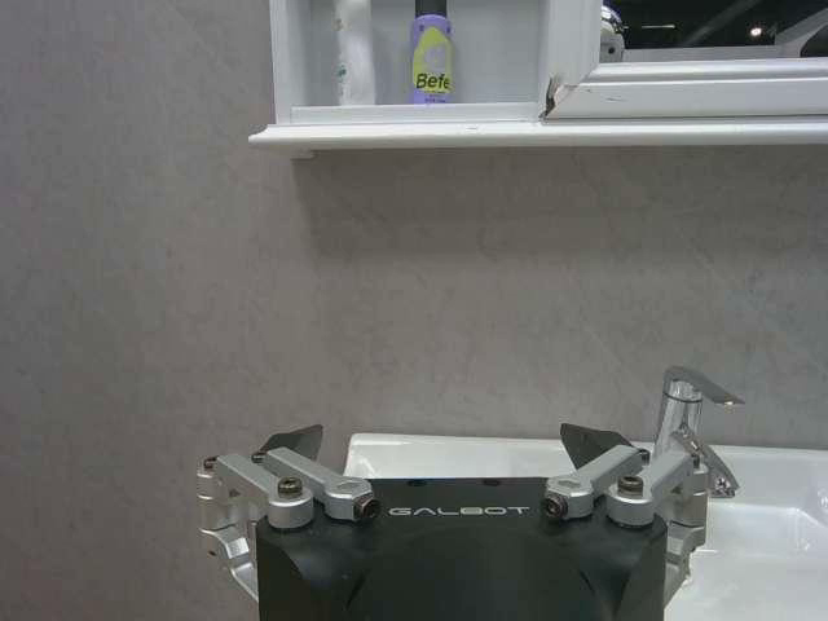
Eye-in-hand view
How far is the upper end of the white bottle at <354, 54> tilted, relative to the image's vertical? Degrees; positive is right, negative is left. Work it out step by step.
Ends: upper <350, 0>; lower <358, 104>
Result: -4
